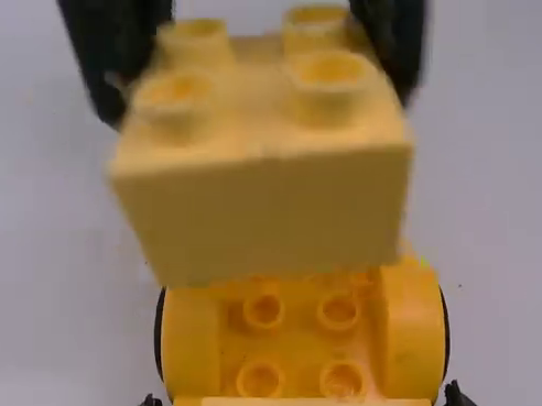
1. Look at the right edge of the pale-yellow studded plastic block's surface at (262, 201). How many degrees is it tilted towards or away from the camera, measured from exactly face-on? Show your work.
Normal (right, down, forward): [0.01, 0.62, -0.78]
Result: 0 degrees
